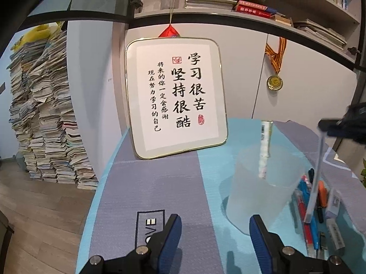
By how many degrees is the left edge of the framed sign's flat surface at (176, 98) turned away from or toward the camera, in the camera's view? 12 degrees toward.
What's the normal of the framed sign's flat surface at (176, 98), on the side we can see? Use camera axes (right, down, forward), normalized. (0.25, 0.05, -0.97)
